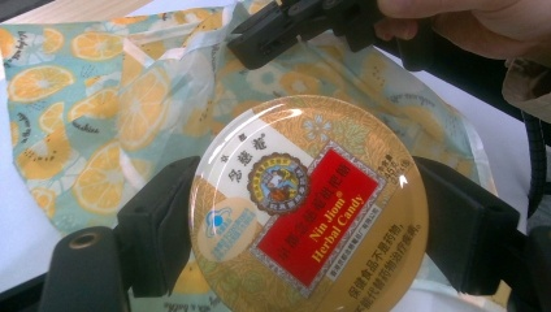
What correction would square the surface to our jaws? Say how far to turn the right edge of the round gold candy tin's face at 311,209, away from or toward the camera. Turn it toward the camera by 1 deg.
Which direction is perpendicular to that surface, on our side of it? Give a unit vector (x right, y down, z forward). x=0.02, y=-0.08, z=-1.00
